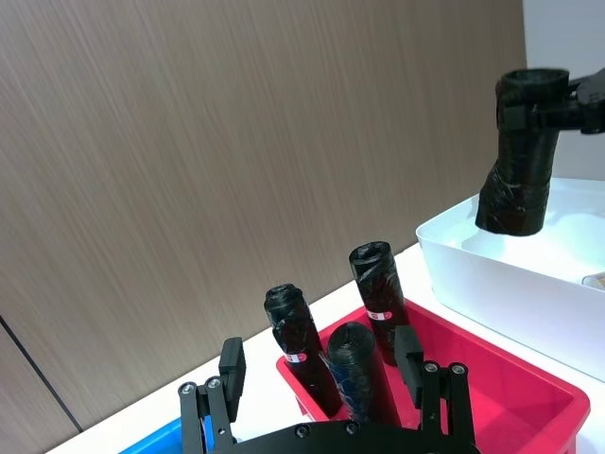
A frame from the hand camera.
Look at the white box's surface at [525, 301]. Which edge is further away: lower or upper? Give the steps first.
Normal (right, down, forward): (-0.81, 0.48, -0.33)
Result: Lower
